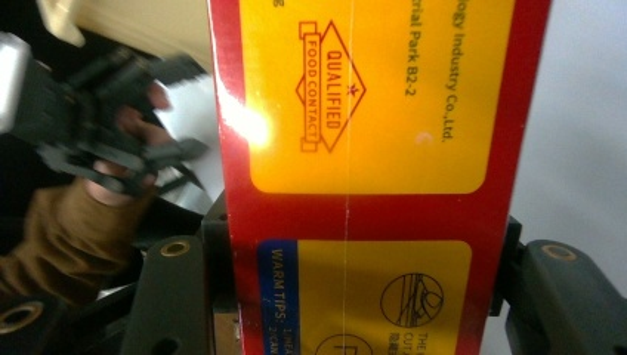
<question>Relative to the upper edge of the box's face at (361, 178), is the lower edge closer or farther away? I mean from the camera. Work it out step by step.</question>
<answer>Normal (right, down, forward): [-0.03, 0.33, -0.94]
Result: farther away</answer>
